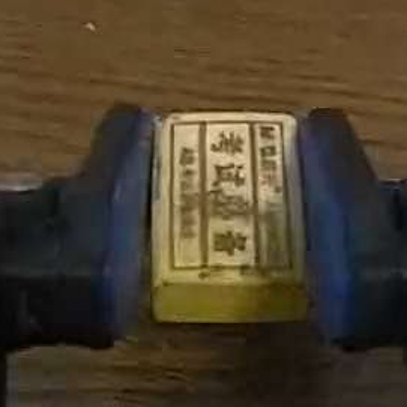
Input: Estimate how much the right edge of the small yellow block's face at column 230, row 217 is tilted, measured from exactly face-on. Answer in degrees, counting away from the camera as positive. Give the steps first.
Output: Normal (right, down, forward): x=-0.08, y=-0.60, z=-0.79
Result: -4
